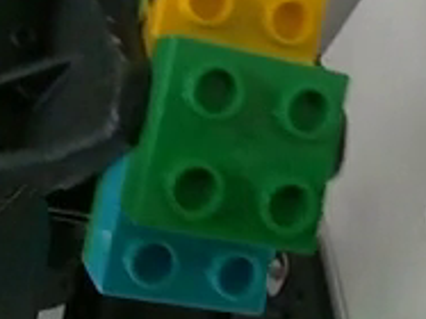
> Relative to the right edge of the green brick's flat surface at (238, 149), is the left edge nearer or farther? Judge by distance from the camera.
Nearer.
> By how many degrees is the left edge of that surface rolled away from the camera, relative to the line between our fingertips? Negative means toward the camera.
-13
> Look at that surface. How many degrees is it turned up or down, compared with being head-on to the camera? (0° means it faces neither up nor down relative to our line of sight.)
10 degrees down.
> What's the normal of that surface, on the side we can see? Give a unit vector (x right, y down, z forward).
(0.16, 0.18, -0.97)
